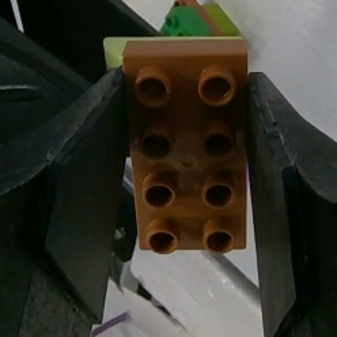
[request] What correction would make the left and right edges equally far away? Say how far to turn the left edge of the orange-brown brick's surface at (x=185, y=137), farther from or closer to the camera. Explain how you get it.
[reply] Normal (right, down, forward): x=-0.05, y=0.56, z=-0.83
Result: turn it 2 deg closer to the camera
